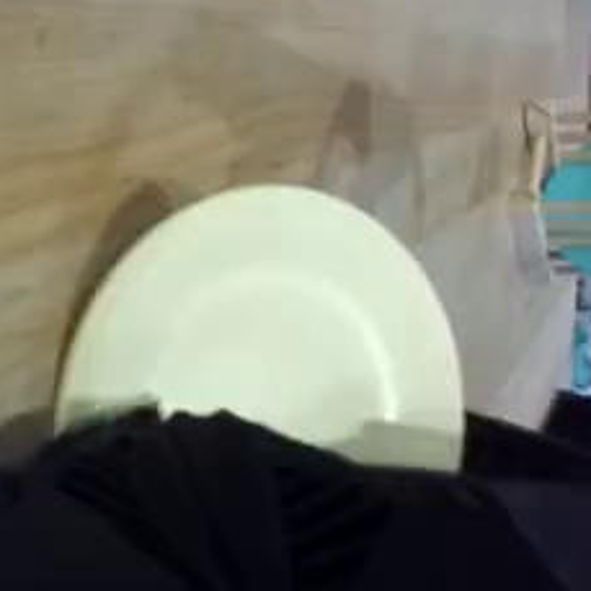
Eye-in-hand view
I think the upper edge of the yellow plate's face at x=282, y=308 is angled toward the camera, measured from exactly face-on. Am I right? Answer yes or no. Yes
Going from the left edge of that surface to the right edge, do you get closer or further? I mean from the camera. Further
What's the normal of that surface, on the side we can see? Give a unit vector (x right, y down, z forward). [0.63, 0.13, -0.77]
